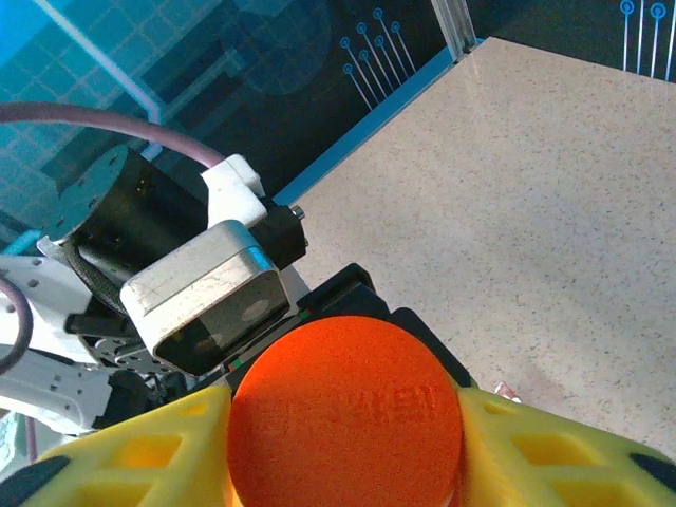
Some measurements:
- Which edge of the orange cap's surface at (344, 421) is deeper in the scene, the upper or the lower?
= The upper edge.
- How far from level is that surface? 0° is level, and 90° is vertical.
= 28°.
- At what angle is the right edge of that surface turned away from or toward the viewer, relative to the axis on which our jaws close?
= 0°.
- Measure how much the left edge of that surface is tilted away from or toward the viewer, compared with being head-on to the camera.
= 1° away from the viewer.
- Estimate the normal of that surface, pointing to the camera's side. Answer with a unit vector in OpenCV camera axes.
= x=-0.02, y=-0.58, z=-0.81
